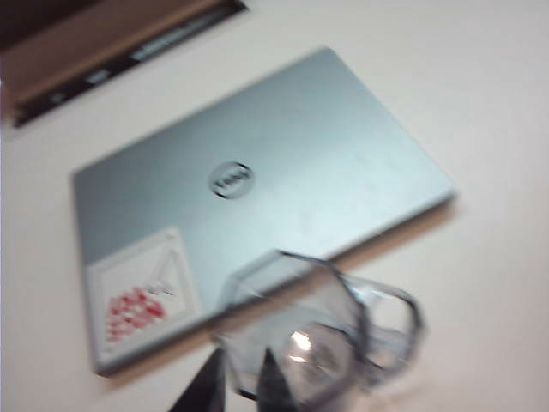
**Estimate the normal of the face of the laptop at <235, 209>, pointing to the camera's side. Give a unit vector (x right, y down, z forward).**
(-0.26, -0.50, -0.82)

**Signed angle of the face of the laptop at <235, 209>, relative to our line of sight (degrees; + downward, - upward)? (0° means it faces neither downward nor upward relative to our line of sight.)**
-32

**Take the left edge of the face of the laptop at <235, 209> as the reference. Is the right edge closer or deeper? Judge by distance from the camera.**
closer

